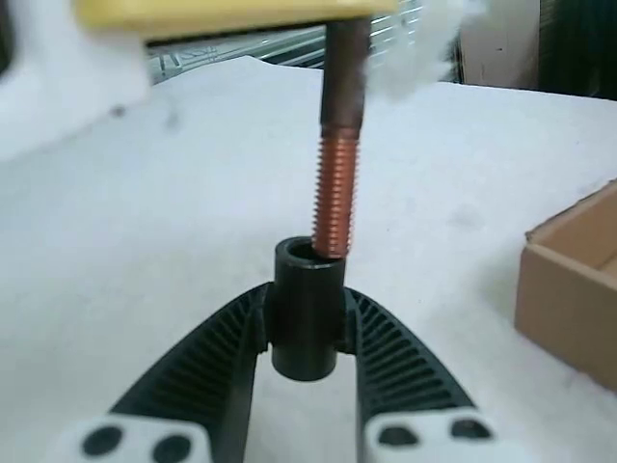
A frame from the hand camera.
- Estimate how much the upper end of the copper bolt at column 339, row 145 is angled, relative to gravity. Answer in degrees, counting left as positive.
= -11
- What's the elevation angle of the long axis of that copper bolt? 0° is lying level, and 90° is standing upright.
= 73°
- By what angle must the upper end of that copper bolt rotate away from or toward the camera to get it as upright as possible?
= turn it 14° toward the camera
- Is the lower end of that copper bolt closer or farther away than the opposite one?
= farther away
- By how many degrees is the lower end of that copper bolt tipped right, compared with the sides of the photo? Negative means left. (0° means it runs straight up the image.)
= -4
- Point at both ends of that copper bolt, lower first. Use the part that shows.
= column 330, row 258 and column 349, row 17
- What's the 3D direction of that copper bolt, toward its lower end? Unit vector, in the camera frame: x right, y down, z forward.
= (-0.05, 0.94, 0.34)
